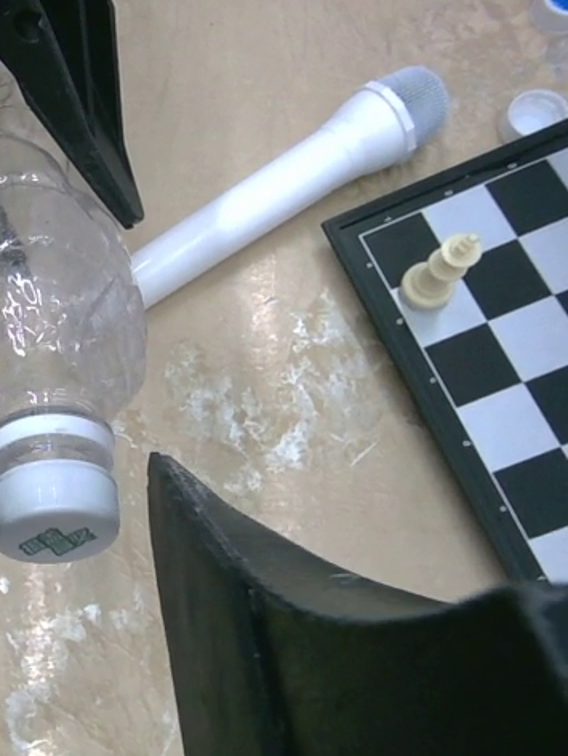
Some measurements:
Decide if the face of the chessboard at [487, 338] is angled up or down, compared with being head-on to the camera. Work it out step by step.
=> Normal (right, down, forward): (0.13, -0.22, -0.97)
Result: up
